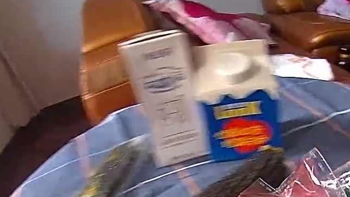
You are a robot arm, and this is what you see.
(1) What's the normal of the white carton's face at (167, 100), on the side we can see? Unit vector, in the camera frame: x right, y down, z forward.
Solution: (0.10, 0.28, -0.95)
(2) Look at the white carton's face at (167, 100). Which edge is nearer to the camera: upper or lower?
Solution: the upper edge
